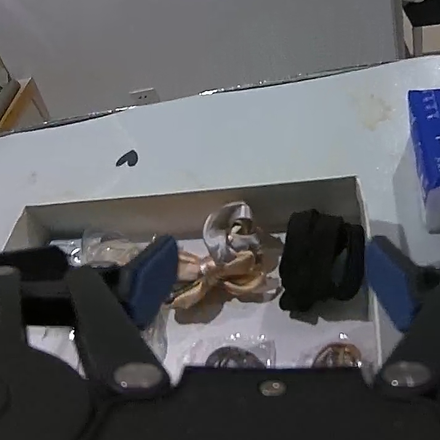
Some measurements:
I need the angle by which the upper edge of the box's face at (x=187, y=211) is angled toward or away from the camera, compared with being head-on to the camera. 42° toward
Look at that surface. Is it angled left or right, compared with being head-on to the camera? left
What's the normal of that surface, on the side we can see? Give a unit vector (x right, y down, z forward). [-0.19, 0.66, -0.73]
